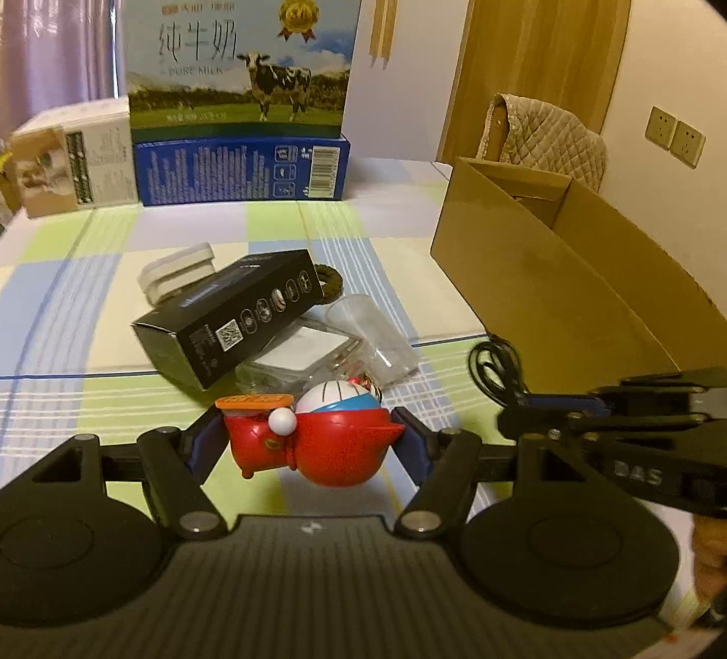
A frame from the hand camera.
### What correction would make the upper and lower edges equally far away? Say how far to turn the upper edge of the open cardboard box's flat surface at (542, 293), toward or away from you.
turn it away from me by 7 deg

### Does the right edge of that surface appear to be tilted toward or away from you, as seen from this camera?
toward

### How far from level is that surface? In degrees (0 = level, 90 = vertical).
87 deg

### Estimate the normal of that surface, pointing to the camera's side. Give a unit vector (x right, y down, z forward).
x=-0.94, y=0.14, z=-0.32

